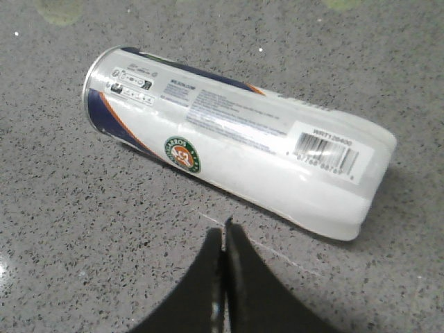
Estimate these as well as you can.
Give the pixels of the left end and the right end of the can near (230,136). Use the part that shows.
(86,76) and (374,195)
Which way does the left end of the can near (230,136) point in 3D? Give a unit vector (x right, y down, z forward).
(-0.86, -0.39, 0.33)
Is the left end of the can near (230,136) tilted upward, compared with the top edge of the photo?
yes
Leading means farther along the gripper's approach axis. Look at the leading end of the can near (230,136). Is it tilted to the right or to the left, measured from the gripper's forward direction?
left
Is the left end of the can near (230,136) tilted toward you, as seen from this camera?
no
